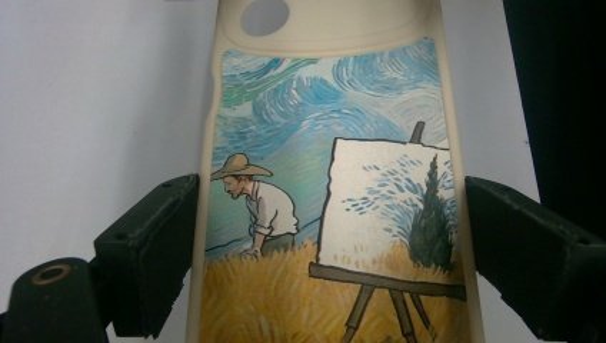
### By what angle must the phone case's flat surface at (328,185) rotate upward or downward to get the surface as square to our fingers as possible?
turn it downward by 34°

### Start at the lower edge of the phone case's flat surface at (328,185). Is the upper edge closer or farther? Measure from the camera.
farther

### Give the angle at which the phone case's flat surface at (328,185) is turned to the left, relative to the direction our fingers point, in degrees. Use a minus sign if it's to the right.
4

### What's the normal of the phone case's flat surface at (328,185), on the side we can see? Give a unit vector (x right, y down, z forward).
x=-0.05, y=-0.28, z=-0.96

